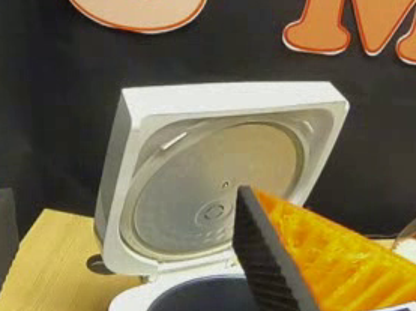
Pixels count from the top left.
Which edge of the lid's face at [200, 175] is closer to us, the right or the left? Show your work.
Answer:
Normal (right, down, forward): (0.47, 0.58, -0.66)
Result: left
